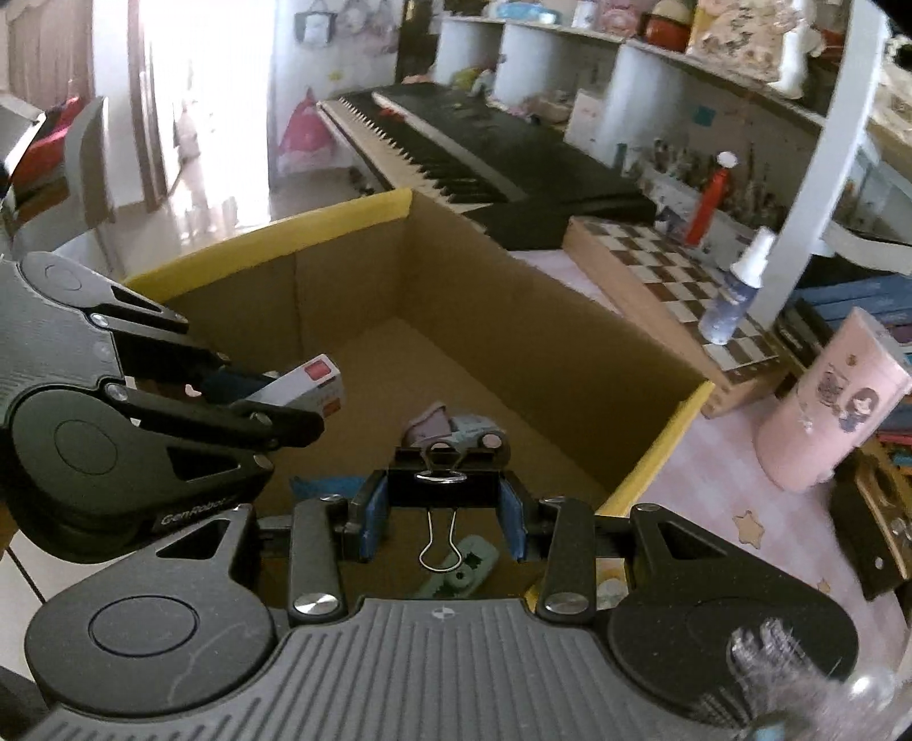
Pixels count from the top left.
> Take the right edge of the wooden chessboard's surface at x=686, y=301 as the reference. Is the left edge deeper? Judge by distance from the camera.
nope
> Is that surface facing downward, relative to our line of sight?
nope
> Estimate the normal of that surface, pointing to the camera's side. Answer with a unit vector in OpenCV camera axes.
[0.15, -0.69, -0.71]
